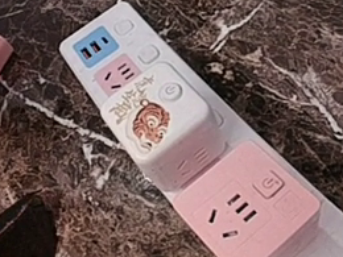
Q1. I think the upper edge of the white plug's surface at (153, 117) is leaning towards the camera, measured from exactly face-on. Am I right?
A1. No

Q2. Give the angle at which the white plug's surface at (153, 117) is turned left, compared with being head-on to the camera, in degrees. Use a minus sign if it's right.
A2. 19

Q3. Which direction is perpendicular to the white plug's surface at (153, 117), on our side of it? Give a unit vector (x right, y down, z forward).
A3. [-0.25, -0.44, -0.86]

